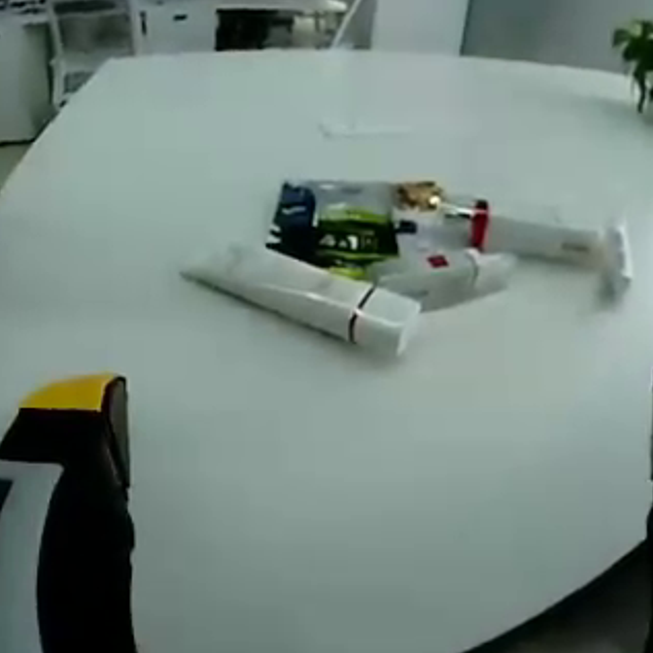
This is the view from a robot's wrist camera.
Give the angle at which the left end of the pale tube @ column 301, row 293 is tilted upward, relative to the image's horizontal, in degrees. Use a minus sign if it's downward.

20

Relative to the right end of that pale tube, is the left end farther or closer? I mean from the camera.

farther

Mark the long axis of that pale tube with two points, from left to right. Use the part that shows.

column 192, row 249 and column 413, row 331

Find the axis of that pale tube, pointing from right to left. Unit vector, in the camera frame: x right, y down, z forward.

[-0.85, -0.32, 0.42]

